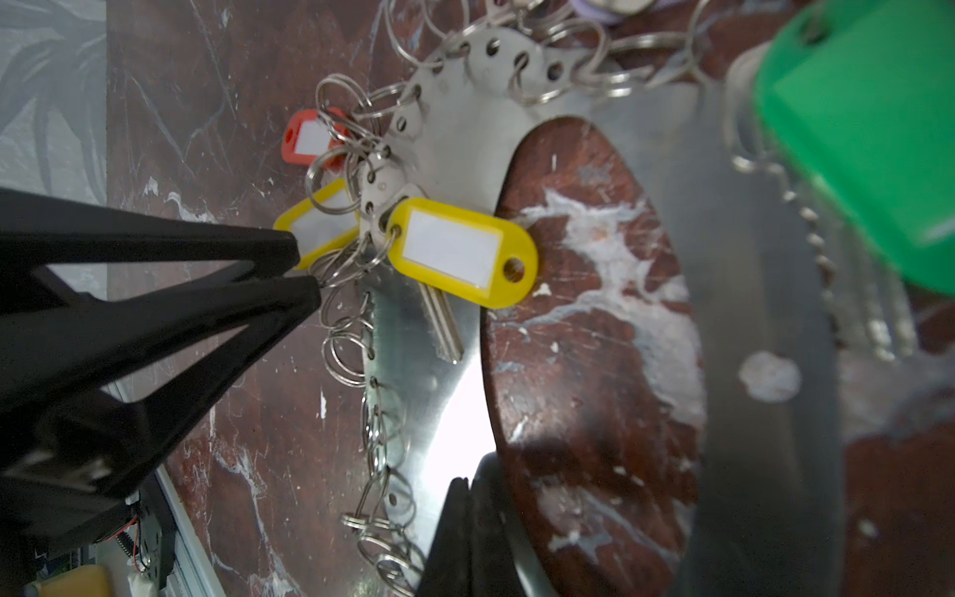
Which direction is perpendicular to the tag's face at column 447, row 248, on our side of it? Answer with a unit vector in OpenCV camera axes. (-0.50, 0.02, -0.87)
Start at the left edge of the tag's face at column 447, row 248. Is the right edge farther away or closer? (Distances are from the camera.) closer
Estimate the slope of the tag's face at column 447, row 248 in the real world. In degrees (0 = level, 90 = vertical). 4 deg
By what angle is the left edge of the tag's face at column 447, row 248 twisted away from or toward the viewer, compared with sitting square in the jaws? away by 33 deg
